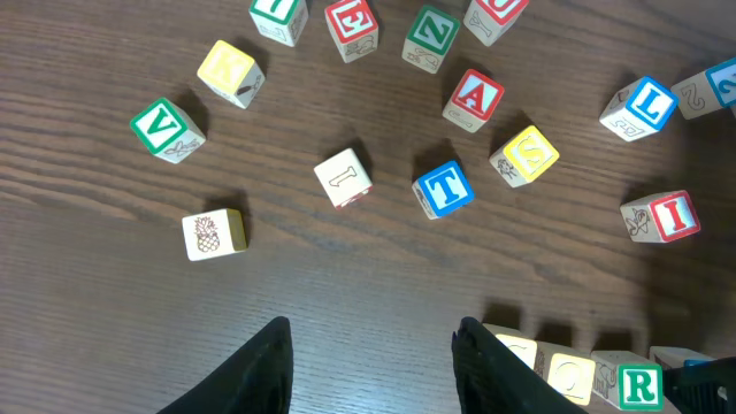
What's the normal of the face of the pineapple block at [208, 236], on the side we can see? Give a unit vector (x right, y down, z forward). [0.02, -0.07, -1.00]
